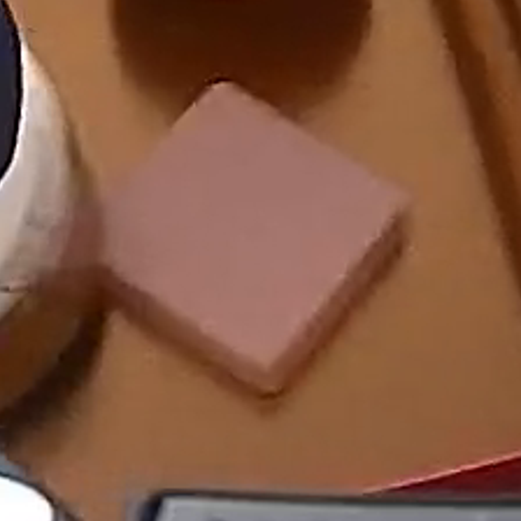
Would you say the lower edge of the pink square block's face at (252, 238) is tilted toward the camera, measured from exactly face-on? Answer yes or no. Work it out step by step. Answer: Normal (right, down, forward): (-0.06, -0.44, -0.90)
Result: yes
